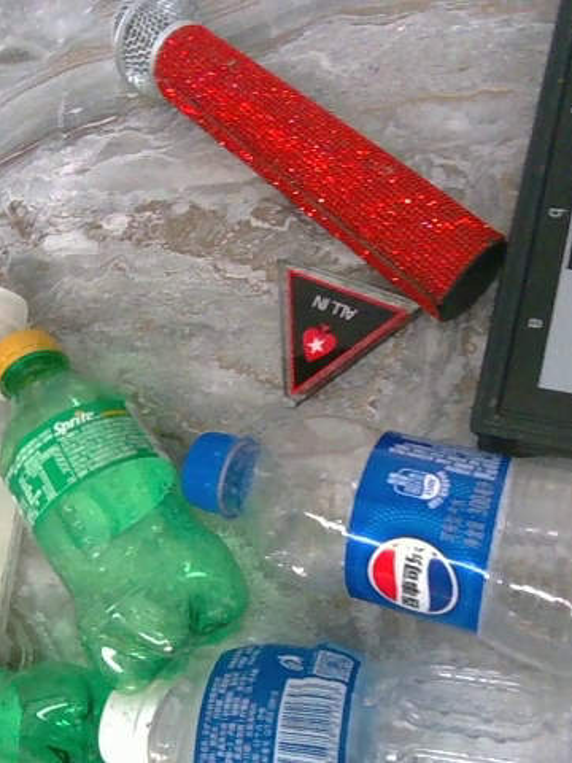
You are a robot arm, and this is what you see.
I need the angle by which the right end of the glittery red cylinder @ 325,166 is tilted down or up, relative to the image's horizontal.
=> 37 degrees down
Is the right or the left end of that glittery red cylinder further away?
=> The left end
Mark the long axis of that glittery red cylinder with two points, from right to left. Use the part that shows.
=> 474,280 and 162,44
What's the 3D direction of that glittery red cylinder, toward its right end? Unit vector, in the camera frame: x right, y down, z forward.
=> (0.65, 0.65, -0.39)
